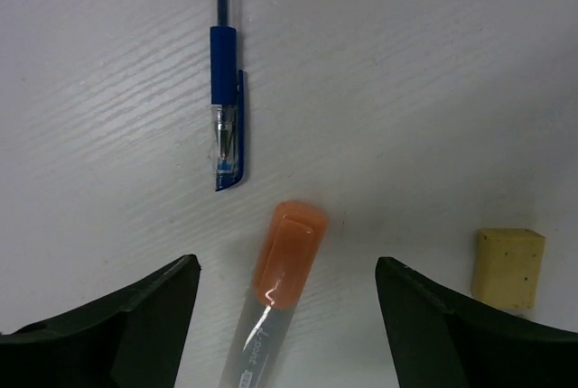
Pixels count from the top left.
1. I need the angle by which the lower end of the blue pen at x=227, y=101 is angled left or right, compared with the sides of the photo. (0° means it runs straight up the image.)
Right by 3°.
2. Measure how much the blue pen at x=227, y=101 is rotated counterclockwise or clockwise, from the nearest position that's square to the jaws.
0°.
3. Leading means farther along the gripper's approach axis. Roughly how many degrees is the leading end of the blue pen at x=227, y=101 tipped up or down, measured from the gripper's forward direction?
Up by 58°.
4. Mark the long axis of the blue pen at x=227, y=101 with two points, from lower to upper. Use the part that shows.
x=232, y=190 and x=221, y=0
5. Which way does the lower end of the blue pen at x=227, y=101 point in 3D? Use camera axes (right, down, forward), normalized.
x=0.01, y=0.97, z=0.24
